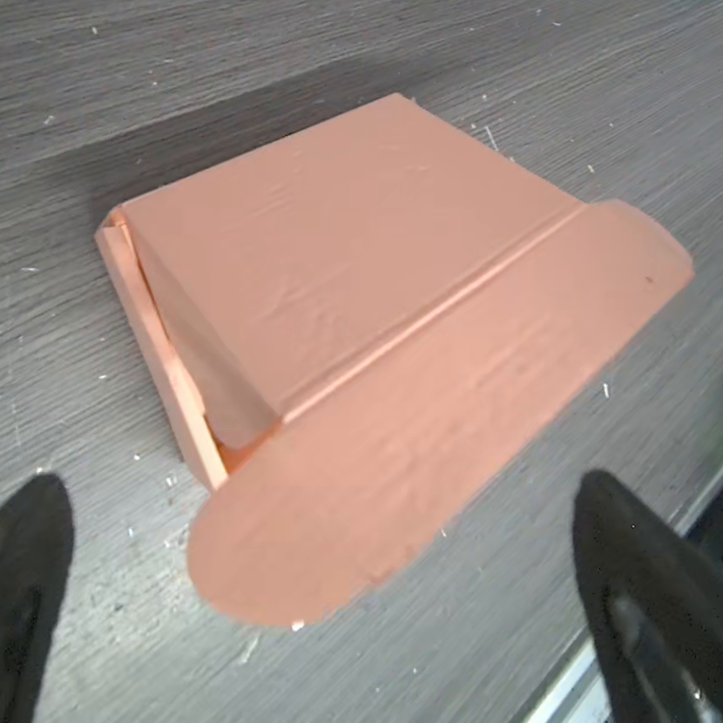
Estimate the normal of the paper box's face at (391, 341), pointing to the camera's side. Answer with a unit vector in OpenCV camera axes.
[0.08, -0.60, -0.79]
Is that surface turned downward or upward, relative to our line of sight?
Up
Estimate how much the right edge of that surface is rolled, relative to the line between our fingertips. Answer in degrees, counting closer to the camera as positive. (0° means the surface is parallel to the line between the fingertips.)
-1
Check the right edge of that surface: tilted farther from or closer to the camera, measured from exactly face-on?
Farther
